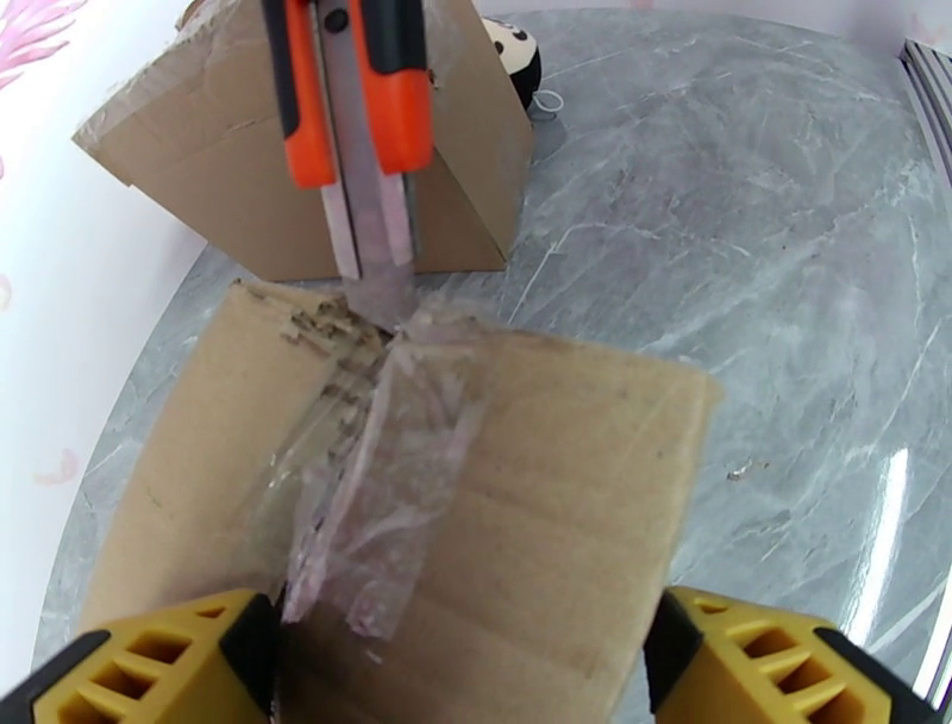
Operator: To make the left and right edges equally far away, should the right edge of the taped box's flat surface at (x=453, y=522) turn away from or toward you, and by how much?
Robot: turn it 21° away from me
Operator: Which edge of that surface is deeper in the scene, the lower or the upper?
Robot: the upper edge
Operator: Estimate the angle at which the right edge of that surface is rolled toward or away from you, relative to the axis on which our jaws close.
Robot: 20° toward me
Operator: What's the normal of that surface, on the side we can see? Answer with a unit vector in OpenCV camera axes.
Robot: [-0.31, -0.43, -0.85]
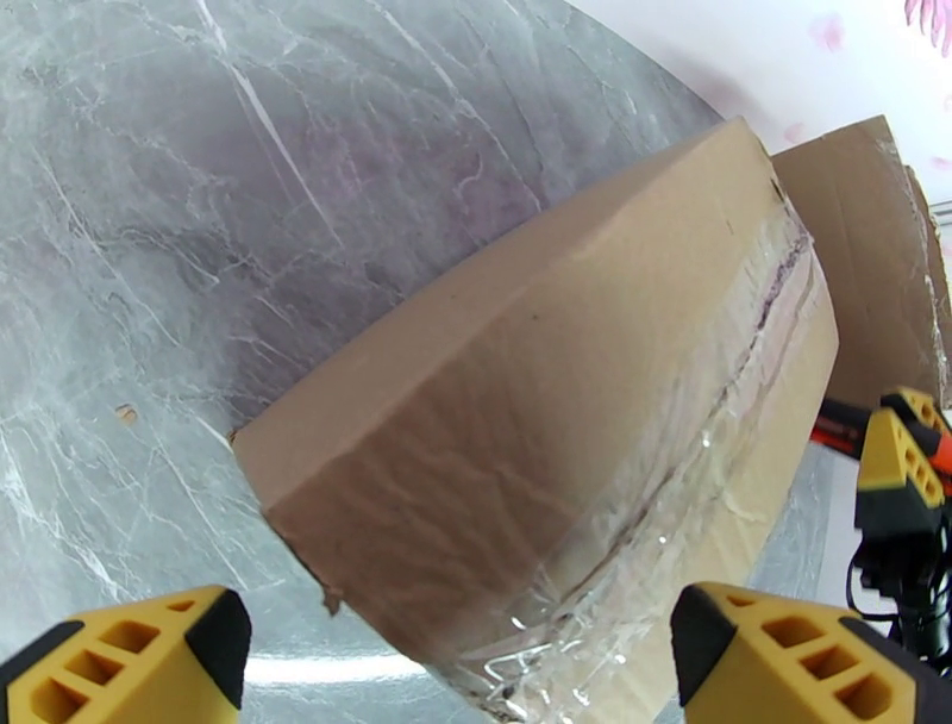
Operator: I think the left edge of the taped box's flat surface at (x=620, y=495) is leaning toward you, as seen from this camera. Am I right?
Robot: yes
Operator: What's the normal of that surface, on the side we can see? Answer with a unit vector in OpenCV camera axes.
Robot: [0.41, -0.05, -0.91]
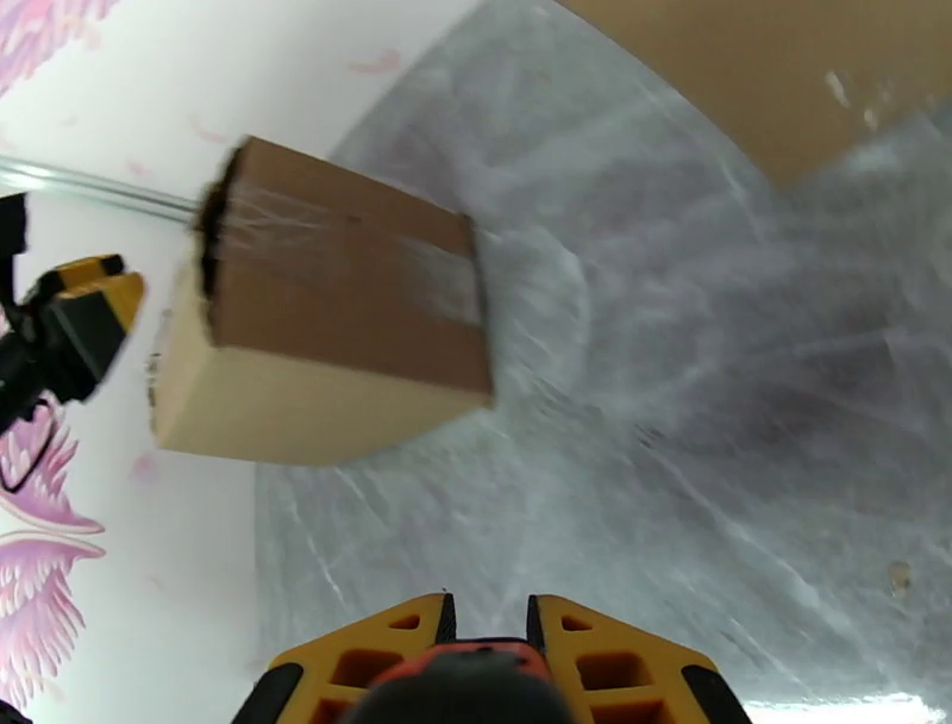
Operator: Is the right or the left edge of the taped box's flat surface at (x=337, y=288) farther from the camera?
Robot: the right edge
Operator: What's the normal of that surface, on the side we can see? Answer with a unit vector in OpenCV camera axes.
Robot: [0.66, -0.34, -0.67]
